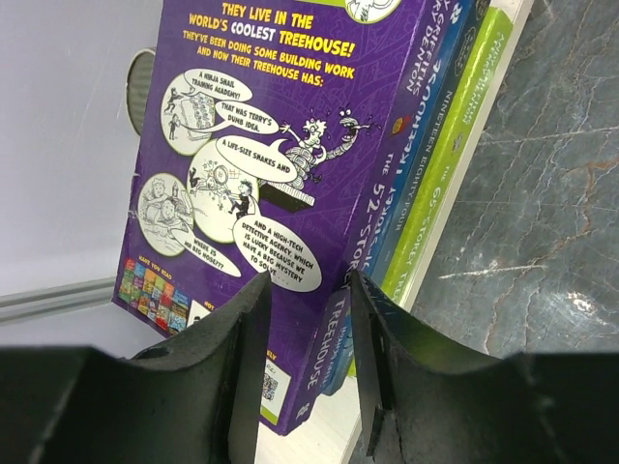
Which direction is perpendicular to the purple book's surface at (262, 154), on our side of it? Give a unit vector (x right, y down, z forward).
x=-0.49, y=0.11, z=-0.86
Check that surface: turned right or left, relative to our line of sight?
left
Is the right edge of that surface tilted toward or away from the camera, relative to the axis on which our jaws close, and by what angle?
toward by 29 degrees
